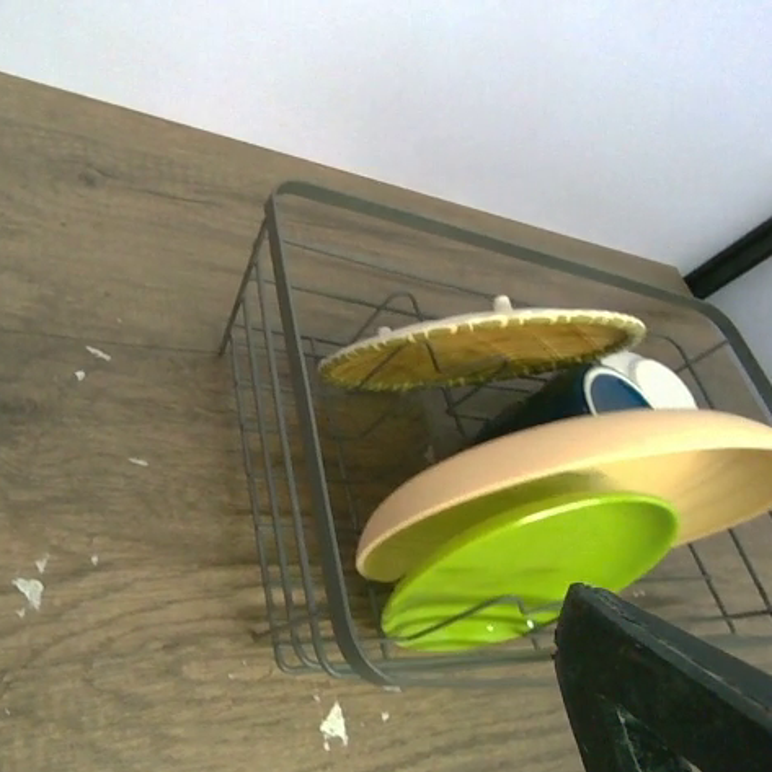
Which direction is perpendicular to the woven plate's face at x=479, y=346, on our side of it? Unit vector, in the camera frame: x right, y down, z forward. x=0.11, y=0.98, z=-0.17
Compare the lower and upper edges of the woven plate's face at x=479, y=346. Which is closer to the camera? upper
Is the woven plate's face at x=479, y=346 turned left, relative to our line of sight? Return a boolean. false
